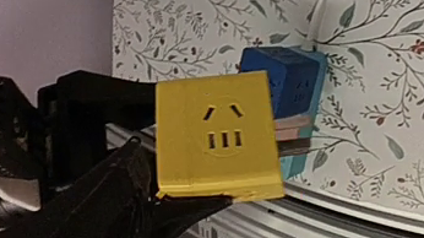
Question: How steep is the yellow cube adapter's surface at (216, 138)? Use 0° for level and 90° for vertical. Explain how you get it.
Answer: Normal (right, down, forward): (-0.17, -0.30, -0.94)
Up: (-0.74, 0.18, -0.65)
Result: 47°

